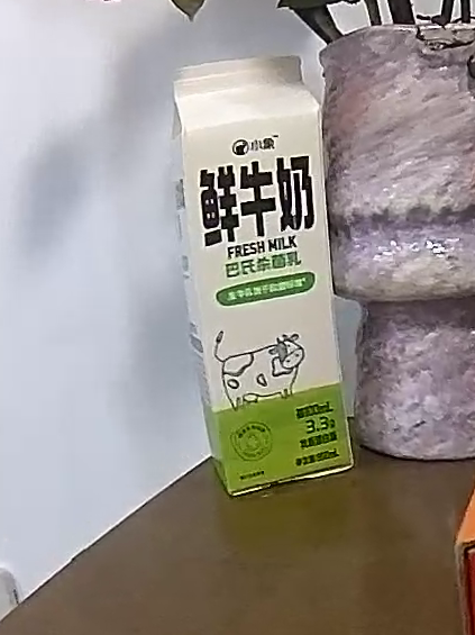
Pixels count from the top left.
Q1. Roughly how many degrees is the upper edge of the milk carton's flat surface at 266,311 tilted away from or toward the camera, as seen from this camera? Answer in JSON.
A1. {"direction": "toward", "degrees": 6}

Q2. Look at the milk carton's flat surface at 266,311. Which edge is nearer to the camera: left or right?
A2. The left edge.

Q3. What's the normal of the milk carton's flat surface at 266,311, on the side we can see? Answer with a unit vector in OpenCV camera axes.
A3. [0.14, 0.10, -0.99]

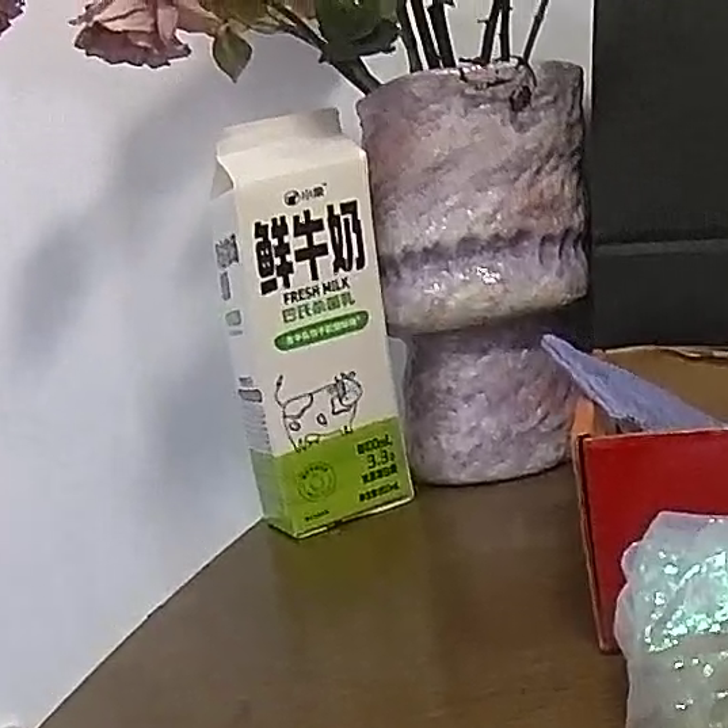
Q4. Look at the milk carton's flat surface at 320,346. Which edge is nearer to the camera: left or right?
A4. The left edge.

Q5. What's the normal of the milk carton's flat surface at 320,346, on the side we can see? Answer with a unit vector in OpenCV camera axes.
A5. [0.31, 0.01, -0.95]

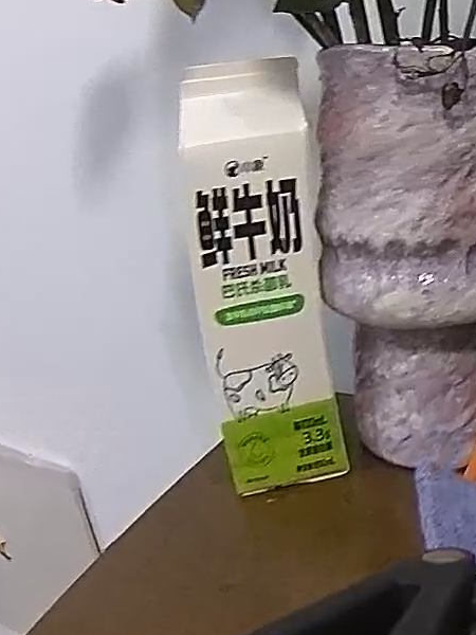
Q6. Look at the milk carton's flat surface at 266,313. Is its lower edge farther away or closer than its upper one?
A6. Farther away.

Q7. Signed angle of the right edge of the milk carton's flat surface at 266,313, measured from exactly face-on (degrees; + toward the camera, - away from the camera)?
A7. -4

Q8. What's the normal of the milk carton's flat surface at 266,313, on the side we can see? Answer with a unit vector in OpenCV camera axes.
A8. [0.04, 0.29, -0.96]

